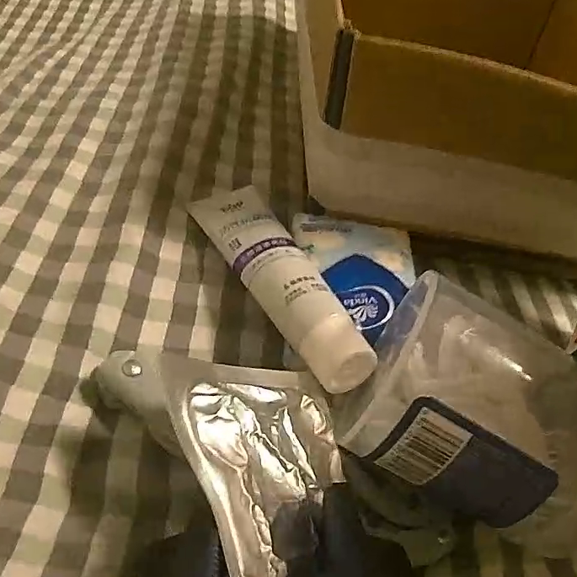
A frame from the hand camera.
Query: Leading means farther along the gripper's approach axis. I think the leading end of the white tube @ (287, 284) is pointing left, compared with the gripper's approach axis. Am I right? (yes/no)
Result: yes
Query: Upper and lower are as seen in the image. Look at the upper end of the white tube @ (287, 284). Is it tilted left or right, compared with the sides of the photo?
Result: left
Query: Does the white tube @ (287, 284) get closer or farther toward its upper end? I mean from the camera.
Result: farther
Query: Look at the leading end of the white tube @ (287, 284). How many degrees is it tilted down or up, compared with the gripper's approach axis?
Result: 34° up
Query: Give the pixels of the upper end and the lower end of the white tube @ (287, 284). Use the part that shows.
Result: (214, 185) and (357, 385)
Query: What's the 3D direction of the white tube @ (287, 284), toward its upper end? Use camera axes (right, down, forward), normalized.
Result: (-0.42, -0.60, 0.68)
